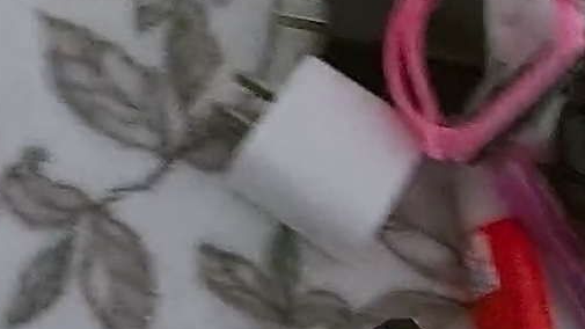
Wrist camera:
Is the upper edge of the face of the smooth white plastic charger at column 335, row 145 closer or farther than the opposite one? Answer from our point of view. farther
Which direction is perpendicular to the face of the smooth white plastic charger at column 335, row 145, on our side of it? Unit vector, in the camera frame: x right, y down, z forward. [0.17, -0.35, -0.92]
